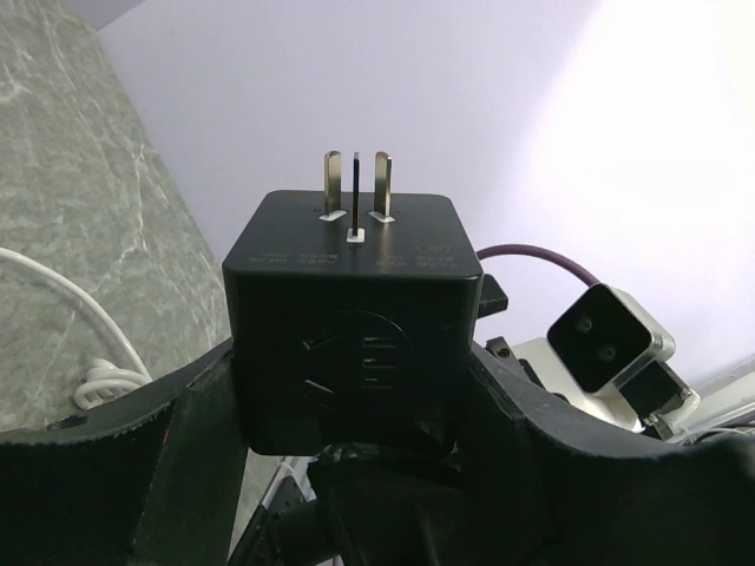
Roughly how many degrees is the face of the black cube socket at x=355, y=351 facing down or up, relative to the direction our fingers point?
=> up by 24 degrees
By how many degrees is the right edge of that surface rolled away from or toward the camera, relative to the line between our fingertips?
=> 0 degrees
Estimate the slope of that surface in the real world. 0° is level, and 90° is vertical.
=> 83 degrees
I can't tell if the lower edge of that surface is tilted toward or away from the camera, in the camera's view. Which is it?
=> away
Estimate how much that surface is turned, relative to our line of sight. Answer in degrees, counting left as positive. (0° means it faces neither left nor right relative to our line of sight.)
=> 4
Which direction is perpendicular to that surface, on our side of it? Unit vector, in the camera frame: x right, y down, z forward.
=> [-0.01, 0.44, -0.90]
